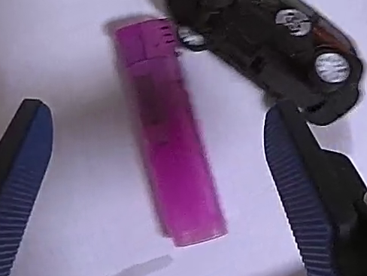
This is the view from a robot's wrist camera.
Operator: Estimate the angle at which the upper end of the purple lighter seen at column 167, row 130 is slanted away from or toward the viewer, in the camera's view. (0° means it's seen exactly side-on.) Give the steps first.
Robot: Ends: upper column 136, row 16; lower column 198, row 244
Axis, lower to upper (right, down, forward): x=-0.26, y=-0.96, z=-0.03
Result: toward by 1°
